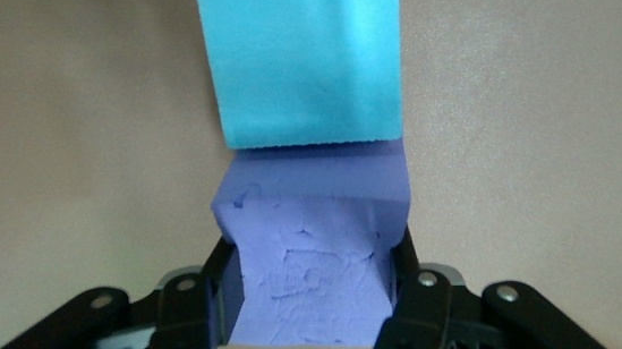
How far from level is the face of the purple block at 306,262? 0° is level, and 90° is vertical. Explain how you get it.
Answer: Normal (right, down, forward): x=-0.10, y=0.49, z=-0.86
Up: x=-0.08, y=0.54, z=-0.84
Result: 3 degrees
